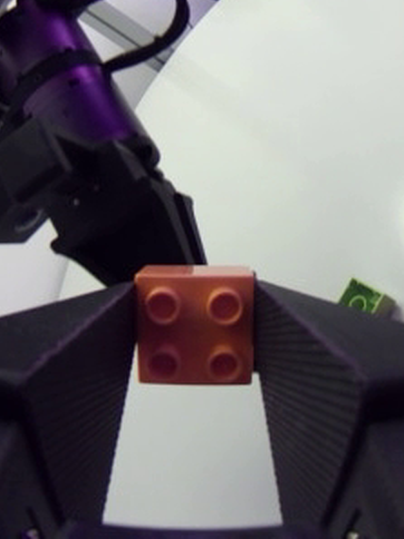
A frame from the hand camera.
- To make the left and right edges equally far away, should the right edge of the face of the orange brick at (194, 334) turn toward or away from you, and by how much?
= Turn it away from me by 3°
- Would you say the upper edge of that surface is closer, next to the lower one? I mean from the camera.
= Yes
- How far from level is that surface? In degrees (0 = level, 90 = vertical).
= 61°
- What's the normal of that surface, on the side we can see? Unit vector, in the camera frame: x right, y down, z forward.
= (-0.03, 0.21, -0.98)
